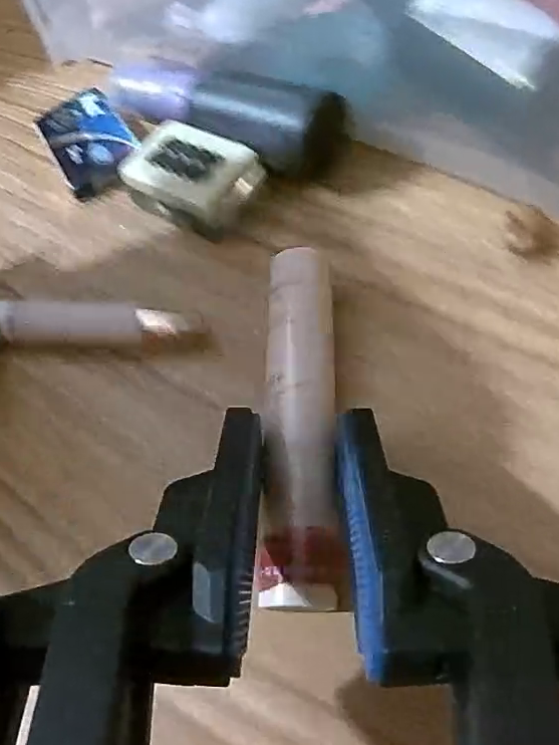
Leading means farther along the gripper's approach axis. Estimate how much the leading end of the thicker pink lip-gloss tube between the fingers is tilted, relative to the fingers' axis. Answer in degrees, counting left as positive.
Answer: 0
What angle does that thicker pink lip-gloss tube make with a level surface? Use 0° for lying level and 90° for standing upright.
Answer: 7 degrees
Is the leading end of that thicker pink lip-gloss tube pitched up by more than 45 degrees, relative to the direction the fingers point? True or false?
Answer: false
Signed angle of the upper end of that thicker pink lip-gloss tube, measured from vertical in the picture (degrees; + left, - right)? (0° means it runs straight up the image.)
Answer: 0
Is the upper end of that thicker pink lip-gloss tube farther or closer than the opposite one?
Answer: farther
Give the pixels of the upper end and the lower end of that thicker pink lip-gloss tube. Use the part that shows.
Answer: [299, 247] and [301, 612]
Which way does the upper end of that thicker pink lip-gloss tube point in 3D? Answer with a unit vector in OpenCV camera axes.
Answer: (0.02, -0.82, 0.57)
